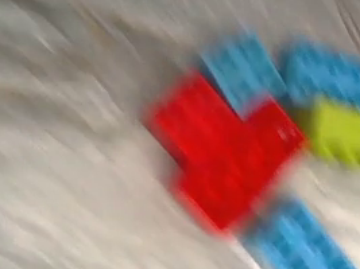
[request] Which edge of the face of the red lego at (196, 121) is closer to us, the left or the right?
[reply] The left edge.
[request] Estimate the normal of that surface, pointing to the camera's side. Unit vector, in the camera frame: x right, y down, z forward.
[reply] x=0.28, y=-0.09, z=-0.95
